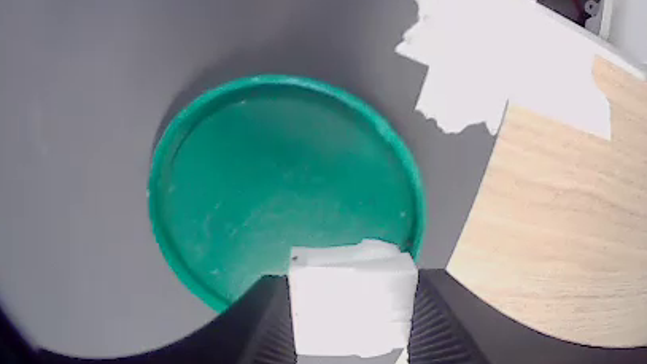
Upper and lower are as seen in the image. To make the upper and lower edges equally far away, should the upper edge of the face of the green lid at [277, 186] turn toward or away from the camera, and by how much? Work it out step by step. Normal (right, down, forward): (0.05, 0.18, -0.98)
Result: Turn it 11° away from the camera.
